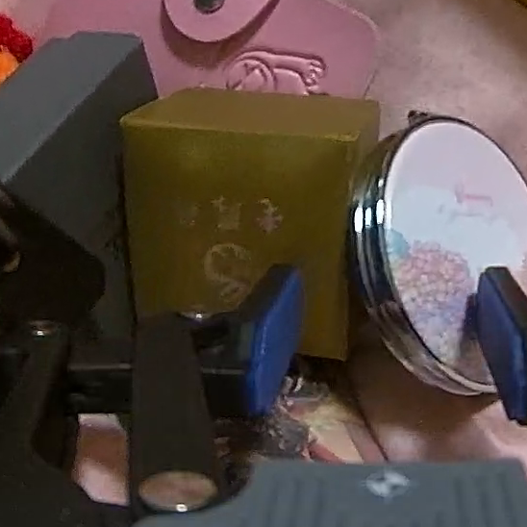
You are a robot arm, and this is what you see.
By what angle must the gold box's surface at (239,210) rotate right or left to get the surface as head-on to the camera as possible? turn it 22 deg right
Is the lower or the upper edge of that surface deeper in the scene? the lower edge
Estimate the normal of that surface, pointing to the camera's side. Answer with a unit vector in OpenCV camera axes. [-0.33, 0.32, -0.89]
